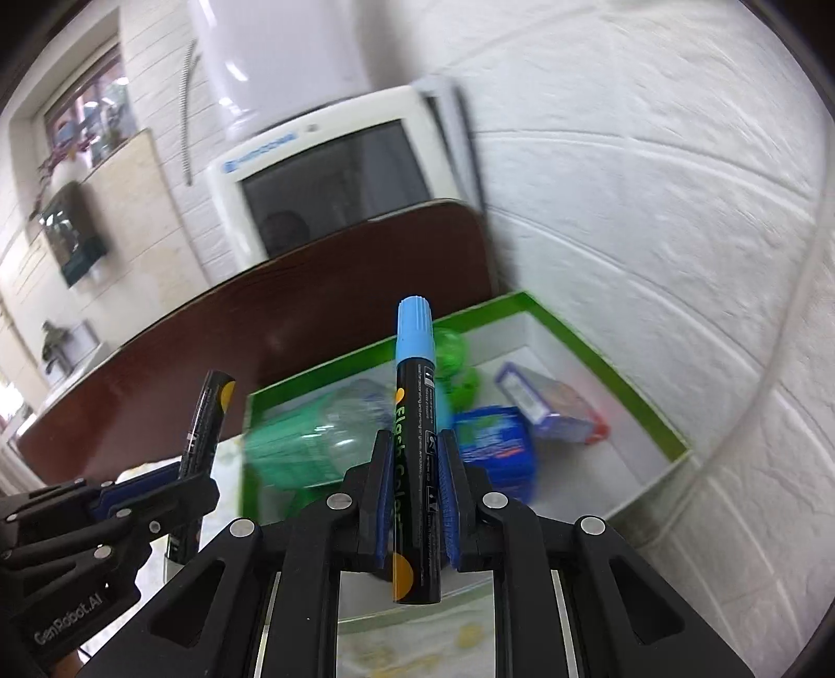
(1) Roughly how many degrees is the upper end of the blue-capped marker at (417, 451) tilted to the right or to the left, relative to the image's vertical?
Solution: 0 deg.
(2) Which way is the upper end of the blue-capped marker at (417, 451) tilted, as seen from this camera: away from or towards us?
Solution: Away.
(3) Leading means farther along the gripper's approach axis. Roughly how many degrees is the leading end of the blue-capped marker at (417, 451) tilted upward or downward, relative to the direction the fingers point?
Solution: 38 deg up.
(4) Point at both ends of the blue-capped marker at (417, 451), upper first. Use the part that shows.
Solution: (417, 296) and (416, 604)
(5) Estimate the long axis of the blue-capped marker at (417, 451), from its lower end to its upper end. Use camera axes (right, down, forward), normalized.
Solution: x=0.00, y=-0.77, z=0.64
